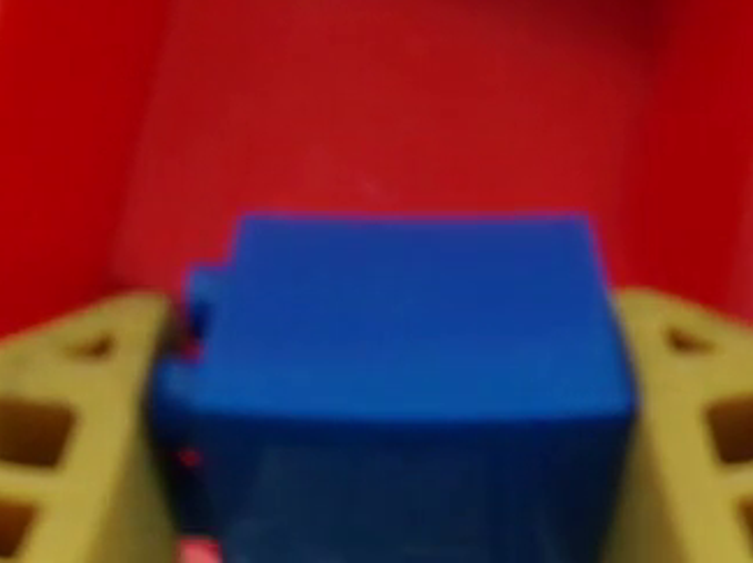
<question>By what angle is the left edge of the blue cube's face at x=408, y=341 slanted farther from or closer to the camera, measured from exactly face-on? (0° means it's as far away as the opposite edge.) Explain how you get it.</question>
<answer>Normal (right, down, forward): (-0.01, -0.79, -0.62)
Result: 1 degree closer</answer>
